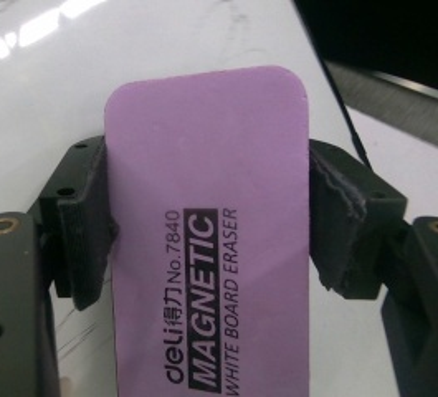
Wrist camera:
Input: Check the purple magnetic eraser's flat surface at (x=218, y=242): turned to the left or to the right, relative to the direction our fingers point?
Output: Left
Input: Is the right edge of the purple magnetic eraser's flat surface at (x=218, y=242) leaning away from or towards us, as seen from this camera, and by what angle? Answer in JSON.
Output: {"direction": "towards", "degrees": 6}
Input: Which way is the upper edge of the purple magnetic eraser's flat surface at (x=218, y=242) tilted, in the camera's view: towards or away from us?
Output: Towards
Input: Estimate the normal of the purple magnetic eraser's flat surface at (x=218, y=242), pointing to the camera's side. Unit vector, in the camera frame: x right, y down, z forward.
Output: x=-0.09, y=0.18, z=-0.98
